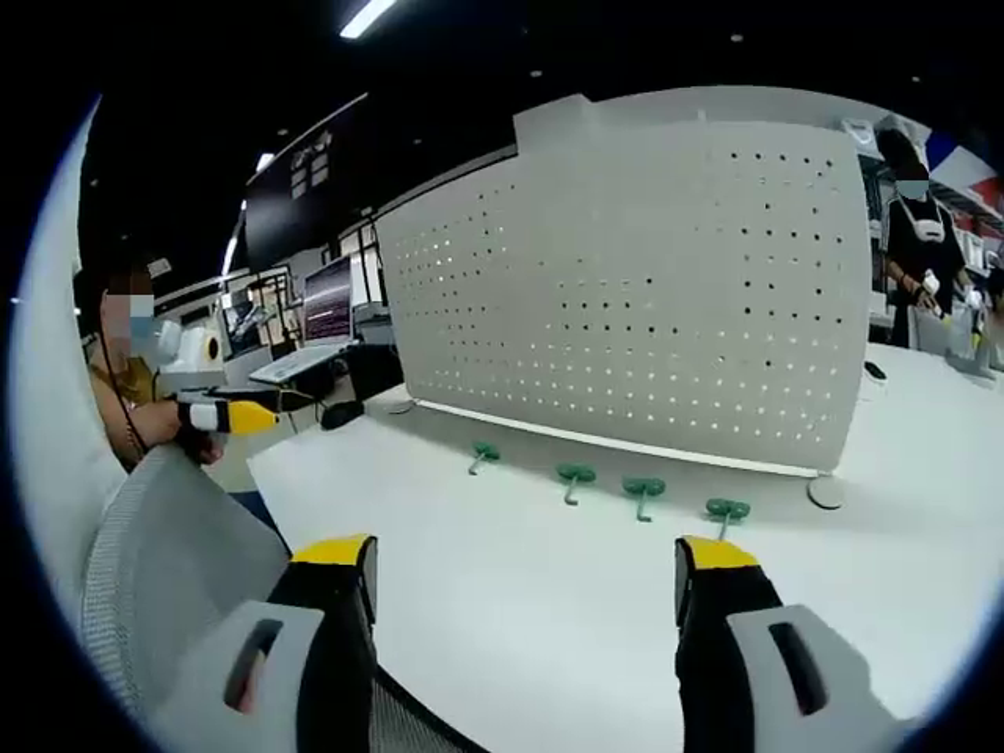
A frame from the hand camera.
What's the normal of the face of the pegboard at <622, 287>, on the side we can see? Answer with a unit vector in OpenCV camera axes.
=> [-0.61, 0.33, -0.72]
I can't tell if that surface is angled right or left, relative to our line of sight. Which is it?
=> left
